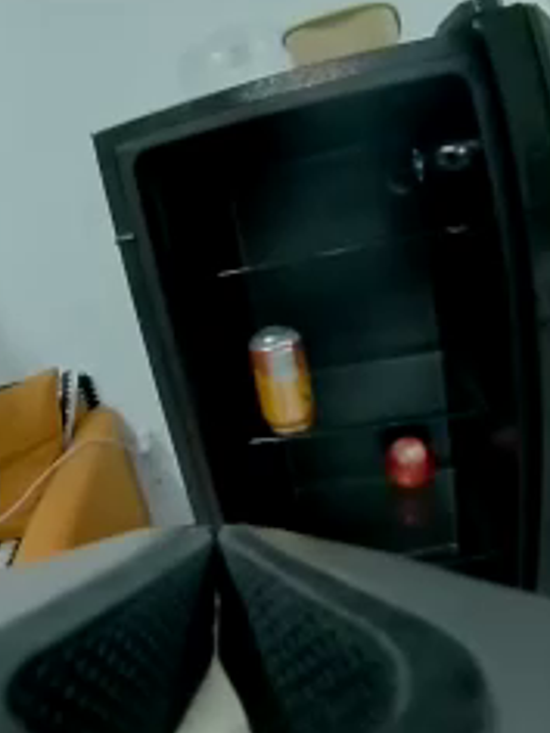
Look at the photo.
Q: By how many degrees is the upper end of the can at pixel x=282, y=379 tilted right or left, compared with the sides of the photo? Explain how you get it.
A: Ends: upper x=271, y=326; lower x=293, y=432
Result: 11 degrees left
